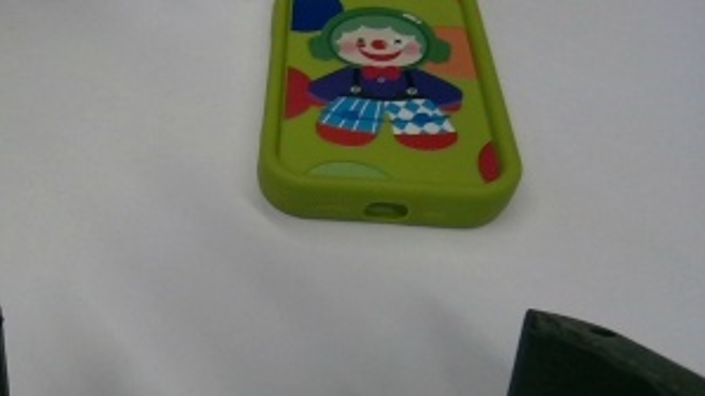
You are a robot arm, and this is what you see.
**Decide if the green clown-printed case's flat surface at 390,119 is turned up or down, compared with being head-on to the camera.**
Up.

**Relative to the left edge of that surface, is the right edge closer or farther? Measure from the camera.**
Farther.

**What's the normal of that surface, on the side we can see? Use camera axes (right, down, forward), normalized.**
x=0.15, y=-0.67, z=-0.73

